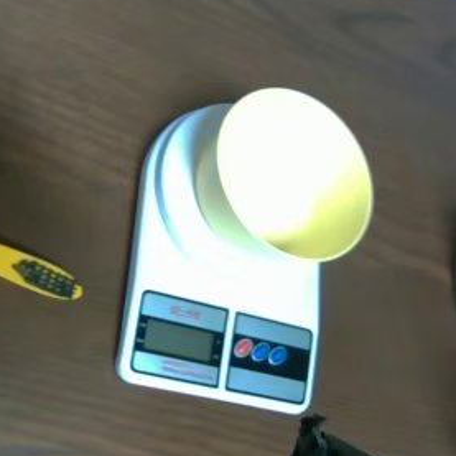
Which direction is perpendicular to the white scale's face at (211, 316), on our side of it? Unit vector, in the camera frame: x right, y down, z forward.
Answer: [0.57, -0.18, -0.80]
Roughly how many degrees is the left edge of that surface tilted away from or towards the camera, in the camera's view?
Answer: 34 degrees towards
